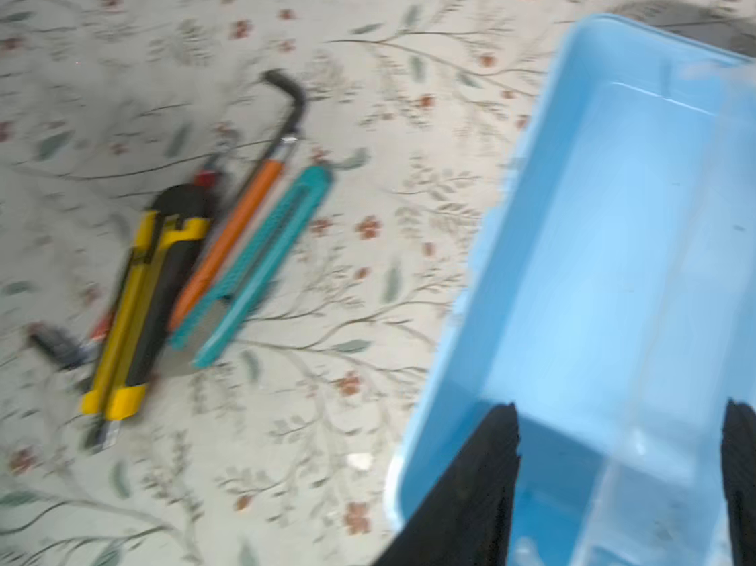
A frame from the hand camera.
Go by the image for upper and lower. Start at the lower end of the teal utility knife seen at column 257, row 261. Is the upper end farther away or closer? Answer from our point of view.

Closer

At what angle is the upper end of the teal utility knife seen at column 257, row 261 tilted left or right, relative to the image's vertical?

35° right

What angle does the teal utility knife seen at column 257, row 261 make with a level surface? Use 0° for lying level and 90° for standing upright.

3°

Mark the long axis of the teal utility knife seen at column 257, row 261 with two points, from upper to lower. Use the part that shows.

column 324, row 165 and column 175, row 379

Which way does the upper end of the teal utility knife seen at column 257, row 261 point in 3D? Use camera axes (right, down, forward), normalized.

x=0.49, y=-0.84, z=-0.24

